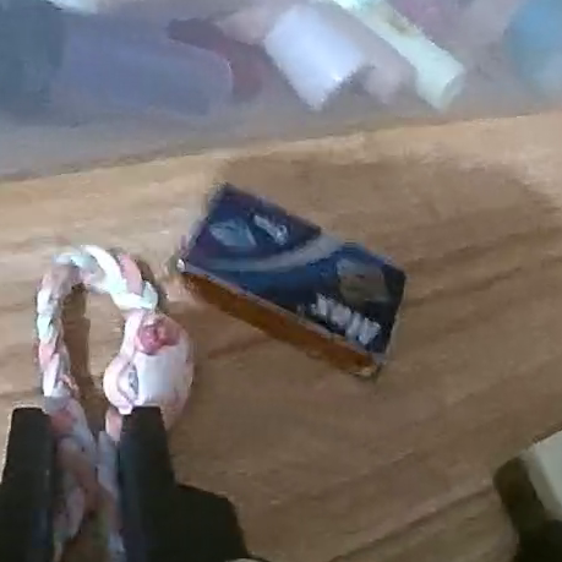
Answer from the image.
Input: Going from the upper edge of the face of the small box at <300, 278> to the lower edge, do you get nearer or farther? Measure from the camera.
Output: nearer
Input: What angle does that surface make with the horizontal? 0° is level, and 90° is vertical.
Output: 1°
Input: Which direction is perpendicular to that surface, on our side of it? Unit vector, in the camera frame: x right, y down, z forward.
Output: (0.29, -0.58, -0.76)
